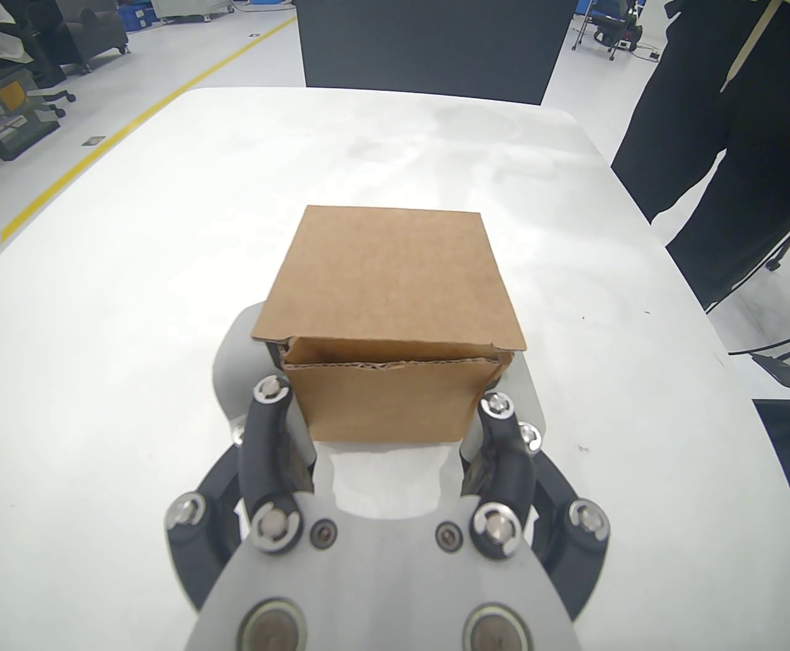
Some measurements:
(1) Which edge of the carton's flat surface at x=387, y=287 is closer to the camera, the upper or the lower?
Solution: lower
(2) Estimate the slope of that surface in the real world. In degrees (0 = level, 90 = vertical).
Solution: 5°
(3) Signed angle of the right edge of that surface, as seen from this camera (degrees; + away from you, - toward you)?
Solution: 2
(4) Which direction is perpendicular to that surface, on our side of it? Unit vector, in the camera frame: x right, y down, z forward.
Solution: (0.04, -0.62, -0.78)
